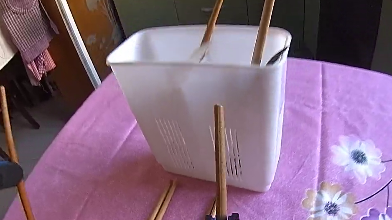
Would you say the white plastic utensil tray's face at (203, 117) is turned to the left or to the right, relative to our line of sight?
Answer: left
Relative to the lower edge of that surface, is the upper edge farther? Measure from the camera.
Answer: no
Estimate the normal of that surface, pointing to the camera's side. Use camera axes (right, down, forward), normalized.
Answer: (-0.37, 0.67, -0.64)
